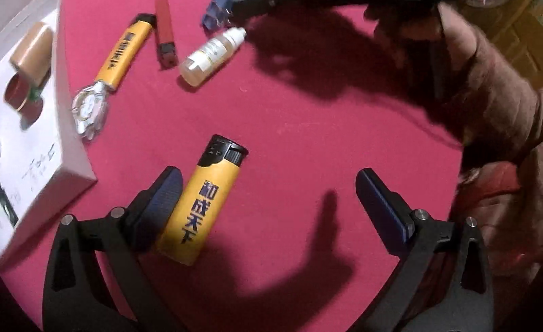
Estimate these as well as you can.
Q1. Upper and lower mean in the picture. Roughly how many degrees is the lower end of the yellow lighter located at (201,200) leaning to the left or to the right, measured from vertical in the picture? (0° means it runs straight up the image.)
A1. left by 25°

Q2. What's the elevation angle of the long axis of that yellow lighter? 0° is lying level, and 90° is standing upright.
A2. 1°

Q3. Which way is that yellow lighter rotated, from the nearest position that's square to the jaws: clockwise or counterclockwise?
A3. CW

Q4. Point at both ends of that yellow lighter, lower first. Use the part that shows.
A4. (174,261) and (231,140)

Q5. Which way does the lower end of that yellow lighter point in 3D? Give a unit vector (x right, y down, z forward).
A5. [-0.37, 0.90, -0.22]

